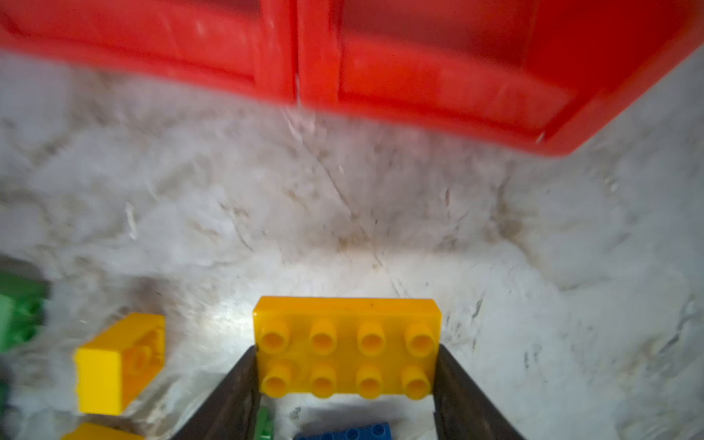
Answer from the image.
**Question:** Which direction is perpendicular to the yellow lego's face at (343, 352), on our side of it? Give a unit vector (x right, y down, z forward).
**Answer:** (-0.01, 0.13, -0.99)

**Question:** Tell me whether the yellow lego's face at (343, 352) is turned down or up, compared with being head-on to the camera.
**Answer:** down

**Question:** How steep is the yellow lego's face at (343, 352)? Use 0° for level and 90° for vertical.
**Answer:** 4 degrees

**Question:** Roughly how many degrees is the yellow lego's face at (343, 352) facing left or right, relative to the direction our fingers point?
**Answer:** left by 2 degrees

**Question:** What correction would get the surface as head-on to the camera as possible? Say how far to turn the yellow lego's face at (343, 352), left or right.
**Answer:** turn it right by 3 degrees

